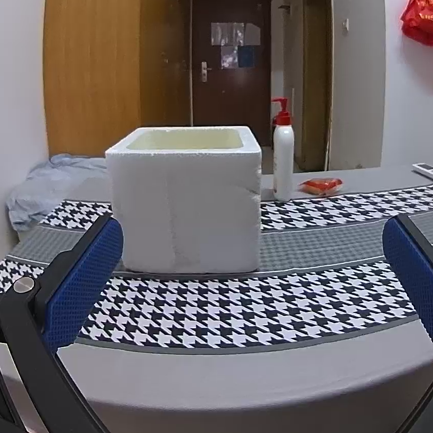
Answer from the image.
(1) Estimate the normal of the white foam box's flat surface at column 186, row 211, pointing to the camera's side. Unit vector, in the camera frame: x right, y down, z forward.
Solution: (-0.01, 0.43, -0.90)
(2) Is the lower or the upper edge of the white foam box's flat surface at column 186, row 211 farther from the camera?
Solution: Lower
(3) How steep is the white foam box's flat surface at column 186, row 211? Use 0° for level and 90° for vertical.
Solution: 89°
